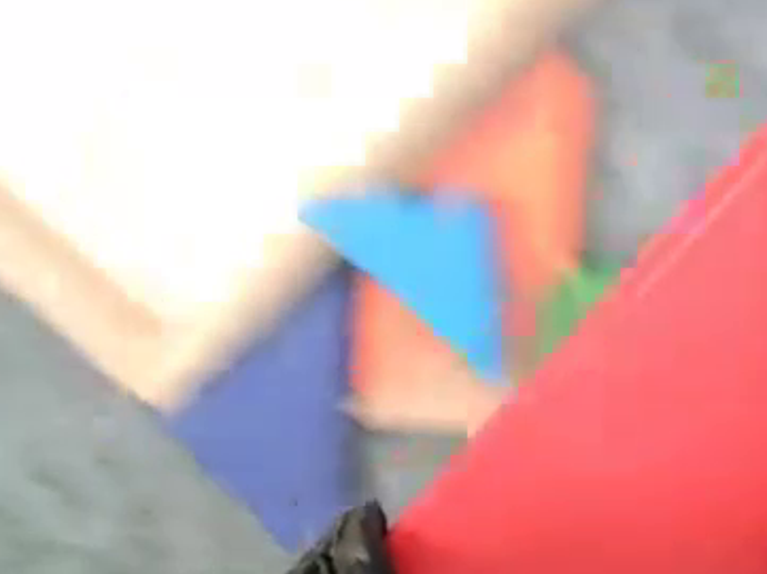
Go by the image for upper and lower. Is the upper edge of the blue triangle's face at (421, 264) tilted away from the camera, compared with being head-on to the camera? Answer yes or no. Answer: no
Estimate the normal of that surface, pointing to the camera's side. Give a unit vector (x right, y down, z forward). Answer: [-0.03, 0.20, -0.98]
